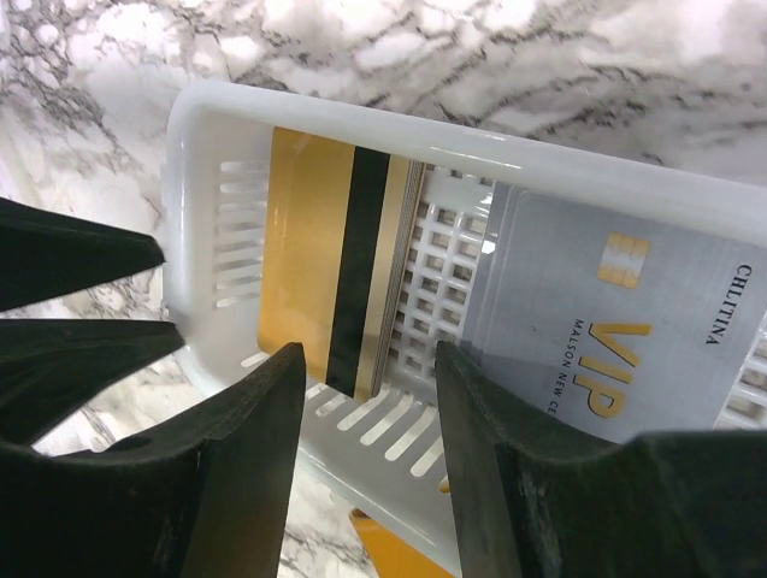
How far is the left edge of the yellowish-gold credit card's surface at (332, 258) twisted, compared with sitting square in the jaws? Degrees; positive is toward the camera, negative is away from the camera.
-31
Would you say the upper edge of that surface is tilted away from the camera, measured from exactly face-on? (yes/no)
No.
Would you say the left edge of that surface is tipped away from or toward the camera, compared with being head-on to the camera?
Away.
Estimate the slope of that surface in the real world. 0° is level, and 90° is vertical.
2 degrees.
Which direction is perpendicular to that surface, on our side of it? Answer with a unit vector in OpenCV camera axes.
x=-0.53, y=0.23, z=-0.82
